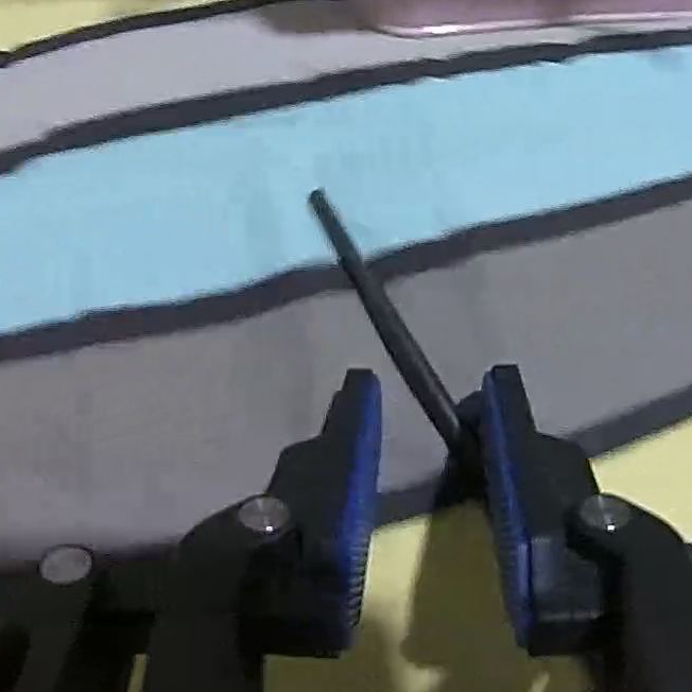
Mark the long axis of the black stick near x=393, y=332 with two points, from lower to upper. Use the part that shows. x=477, y=471 and x=312, y=191
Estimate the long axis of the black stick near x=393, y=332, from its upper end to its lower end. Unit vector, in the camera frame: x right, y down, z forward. (0.45, 0.83, -0.33)
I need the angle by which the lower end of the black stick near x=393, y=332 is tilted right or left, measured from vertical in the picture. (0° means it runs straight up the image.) Right by 30 degrees.
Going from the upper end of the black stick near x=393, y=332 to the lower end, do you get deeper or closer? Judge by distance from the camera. Closer.
